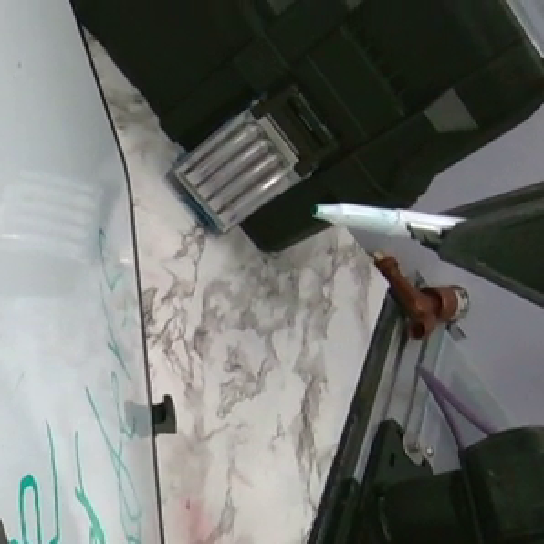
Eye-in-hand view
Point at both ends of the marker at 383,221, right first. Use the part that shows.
458,231 and 314,211
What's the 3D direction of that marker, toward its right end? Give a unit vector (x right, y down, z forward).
(0.94, 0.18, 0.28)
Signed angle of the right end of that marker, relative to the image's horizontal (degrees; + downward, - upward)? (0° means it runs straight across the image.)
8
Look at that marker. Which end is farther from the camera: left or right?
Right.
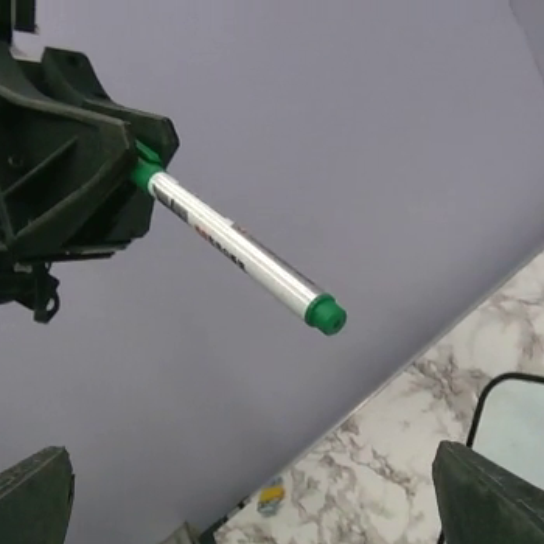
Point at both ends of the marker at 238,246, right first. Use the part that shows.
341,328 and 128,159
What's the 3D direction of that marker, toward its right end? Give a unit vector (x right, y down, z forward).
(0.60, 0.47, -0.64)
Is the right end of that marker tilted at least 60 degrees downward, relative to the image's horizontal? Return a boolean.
False
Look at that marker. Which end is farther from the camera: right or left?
Left.
